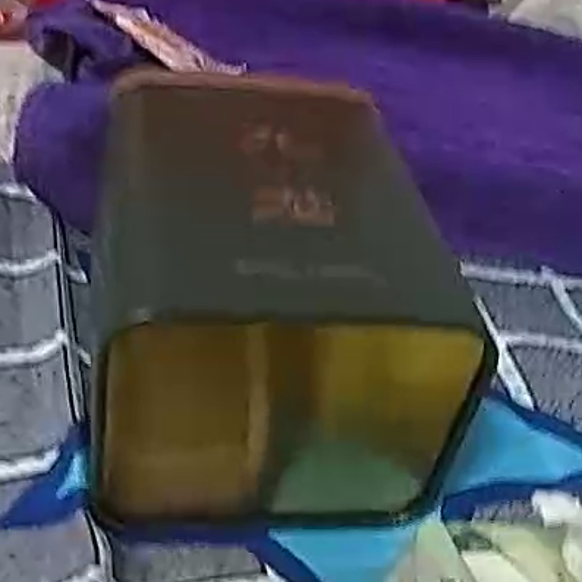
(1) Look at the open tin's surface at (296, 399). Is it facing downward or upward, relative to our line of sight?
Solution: down
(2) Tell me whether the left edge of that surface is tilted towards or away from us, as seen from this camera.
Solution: towards
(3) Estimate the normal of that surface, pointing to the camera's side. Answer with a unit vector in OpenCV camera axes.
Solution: (0.15, 0.59, -0.79)
